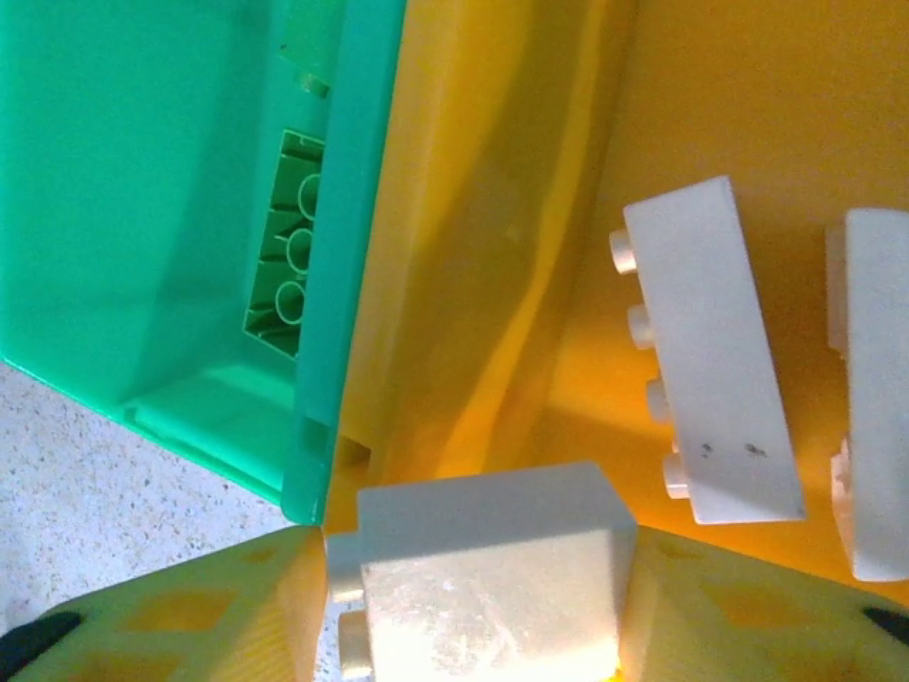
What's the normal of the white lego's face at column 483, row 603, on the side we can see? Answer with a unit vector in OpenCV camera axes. (0.05, 0.32, -0.94)
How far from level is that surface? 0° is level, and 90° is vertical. 33 degrees.
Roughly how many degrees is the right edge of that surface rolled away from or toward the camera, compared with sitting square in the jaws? 3 degrees away.
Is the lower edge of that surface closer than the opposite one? Nope.
